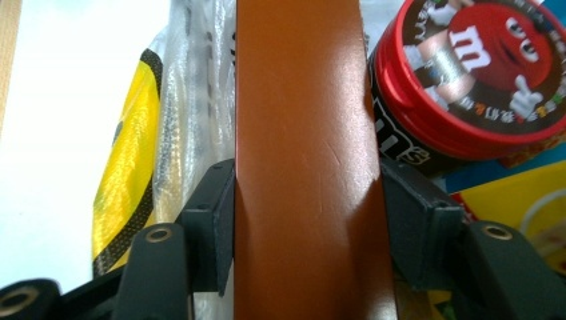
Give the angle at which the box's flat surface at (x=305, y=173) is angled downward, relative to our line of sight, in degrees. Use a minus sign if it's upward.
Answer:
-10
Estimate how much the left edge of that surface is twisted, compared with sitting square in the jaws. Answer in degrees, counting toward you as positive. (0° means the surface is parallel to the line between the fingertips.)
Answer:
0
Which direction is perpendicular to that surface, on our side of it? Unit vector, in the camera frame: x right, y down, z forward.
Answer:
x=0.01, y=-0.21, z=-0.98
